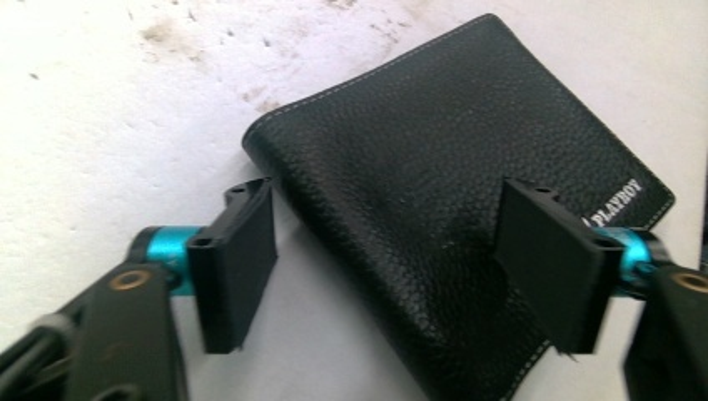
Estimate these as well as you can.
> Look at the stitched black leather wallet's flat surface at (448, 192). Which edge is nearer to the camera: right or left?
The left edge
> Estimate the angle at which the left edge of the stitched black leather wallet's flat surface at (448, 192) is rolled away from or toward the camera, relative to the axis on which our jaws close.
13 degrees toward the camera
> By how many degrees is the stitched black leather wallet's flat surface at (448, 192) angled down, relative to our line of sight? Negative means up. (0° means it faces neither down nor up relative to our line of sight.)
-27
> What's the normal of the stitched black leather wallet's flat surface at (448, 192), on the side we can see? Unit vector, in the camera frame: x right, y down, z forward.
(0.22, -0.39, -0.89)
